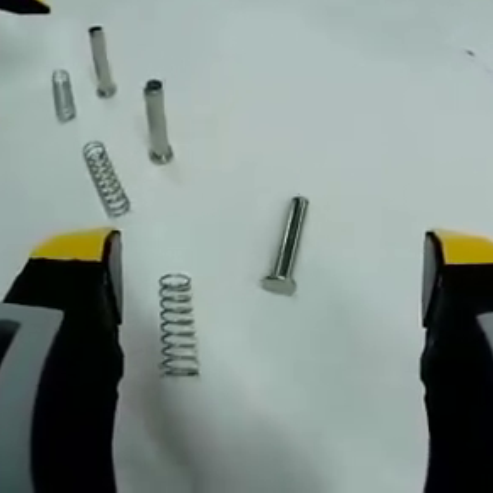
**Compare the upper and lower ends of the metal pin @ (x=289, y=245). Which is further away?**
the upper end

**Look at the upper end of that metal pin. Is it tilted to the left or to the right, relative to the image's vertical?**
to the right

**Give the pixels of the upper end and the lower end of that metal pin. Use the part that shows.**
(x=300, y=196) and (x=276, y=293)

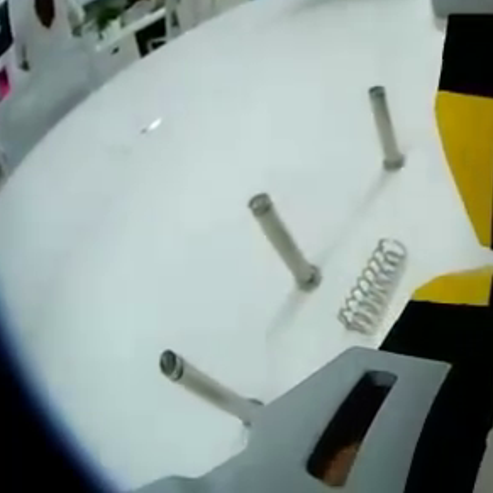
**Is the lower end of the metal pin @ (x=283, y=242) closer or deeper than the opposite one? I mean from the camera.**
deeper

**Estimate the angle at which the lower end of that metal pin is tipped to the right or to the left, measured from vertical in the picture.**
to the right by 33°

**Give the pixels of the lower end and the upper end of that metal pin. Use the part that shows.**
(x=314, y=287) and (x=255, y=195)

